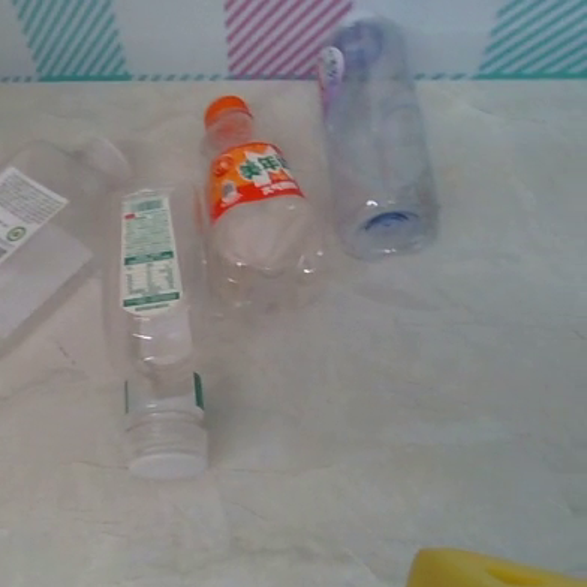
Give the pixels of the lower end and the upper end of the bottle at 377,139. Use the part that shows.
395,254 and 357,14
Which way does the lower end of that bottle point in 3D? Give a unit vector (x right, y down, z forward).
(0.07, 0.86, -0.50)
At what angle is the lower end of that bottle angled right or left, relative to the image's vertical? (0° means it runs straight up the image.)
9 degrees right
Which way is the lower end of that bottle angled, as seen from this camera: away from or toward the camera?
toward the camera
